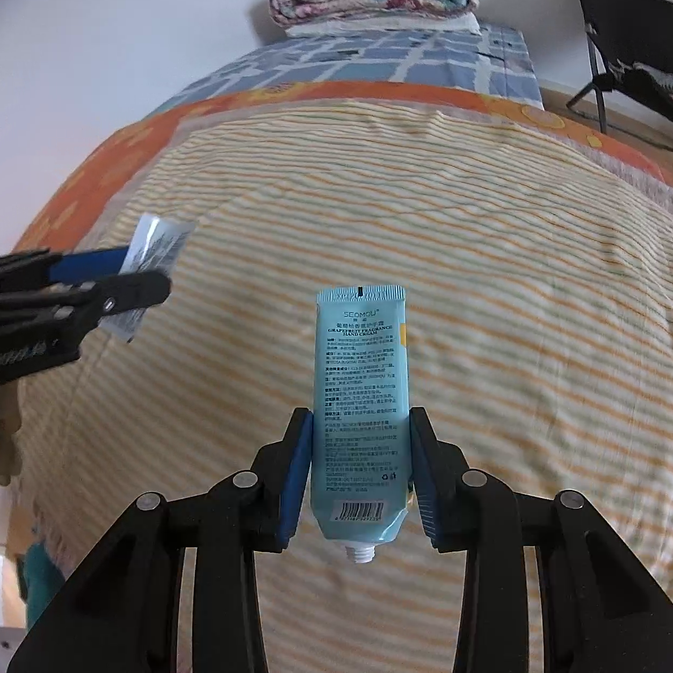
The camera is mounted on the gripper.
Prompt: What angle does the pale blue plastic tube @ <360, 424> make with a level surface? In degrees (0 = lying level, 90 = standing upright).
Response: 0 degrees.

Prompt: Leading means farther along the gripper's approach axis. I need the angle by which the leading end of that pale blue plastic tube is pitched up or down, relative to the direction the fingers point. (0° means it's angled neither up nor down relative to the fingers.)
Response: Up by 48 degrees.

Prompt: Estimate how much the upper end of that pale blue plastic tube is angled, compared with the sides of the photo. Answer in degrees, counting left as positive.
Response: -1

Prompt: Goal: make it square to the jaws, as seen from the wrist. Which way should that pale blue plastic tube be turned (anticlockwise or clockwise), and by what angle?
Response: Turn it anticlockwise by 1 degree.

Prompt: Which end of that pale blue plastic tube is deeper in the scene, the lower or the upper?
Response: The upper end.

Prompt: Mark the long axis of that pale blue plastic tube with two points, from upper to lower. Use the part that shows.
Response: <362, 284> and <358, 562>

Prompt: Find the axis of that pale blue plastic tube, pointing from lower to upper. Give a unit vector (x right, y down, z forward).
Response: [0.05, -0.90, 0.44]

